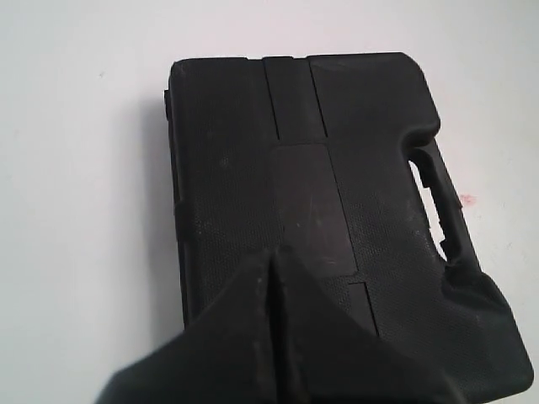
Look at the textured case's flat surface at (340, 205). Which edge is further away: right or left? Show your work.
Normal (right, down, forward): [0.17, -0.36, -0.92]
Result: the right edge
